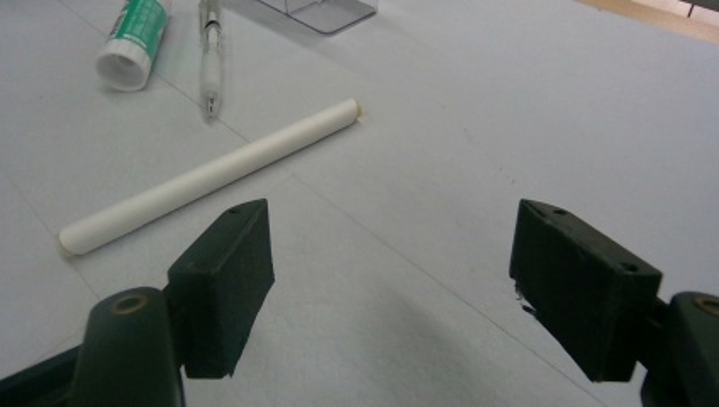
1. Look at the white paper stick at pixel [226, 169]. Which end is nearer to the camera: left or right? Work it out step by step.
Ends: left [62, 248]; right [359, 106]
Axis, right to left (right, down, forward): [-0.79, 0.48, -0.39]
Result: the left end
